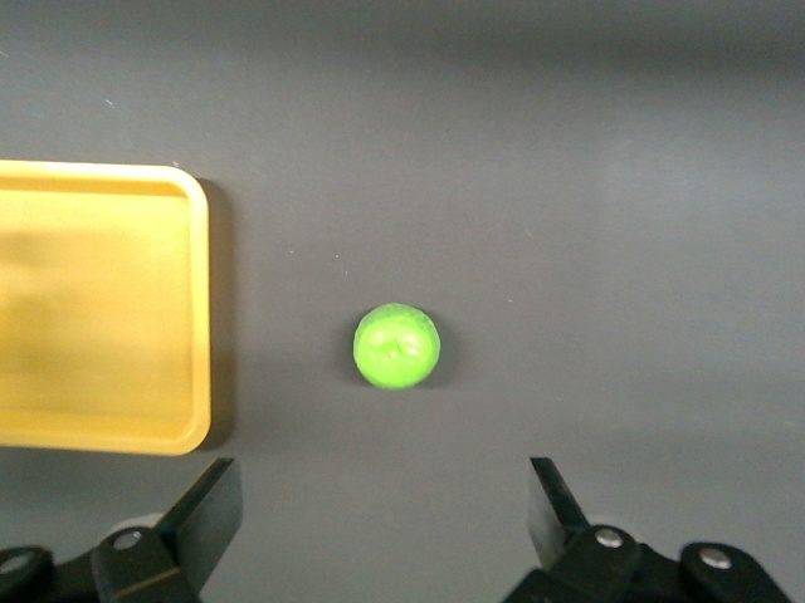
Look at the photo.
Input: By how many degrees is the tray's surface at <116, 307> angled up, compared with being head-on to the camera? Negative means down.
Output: -9
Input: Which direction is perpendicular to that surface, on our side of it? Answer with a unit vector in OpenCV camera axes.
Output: [-0.05, 0.12, -0.99]
